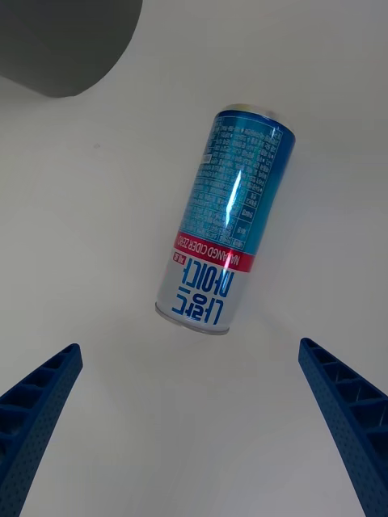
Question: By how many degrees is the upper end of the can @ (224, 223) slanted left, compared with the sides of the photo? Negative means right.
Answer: -18

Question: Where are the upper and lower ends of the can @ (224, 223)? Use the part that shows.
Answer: (262, 109) and (189, 328)

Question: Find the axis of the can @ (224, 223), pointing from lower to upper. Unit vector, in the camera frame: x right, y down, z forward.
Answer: (0.31, -0.95, -0.09)

